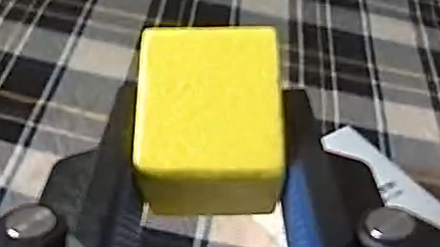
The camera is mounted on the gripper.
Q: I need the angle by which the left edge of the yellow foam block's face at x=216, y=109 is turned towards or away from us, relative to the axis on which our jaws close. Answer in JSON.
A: {"direction": "away", "degrees": 4}
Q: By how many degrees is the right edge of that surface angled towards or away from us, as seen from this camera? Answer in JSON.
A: {"direction": "towards", "degrees": 2}
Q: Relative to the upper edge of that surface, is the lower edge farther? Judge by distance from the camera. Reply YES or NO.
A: NO
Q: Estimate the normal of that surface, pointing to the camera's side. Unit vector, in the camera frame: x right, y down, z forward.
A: x=-0.03, y=-0.34, z=-0.94
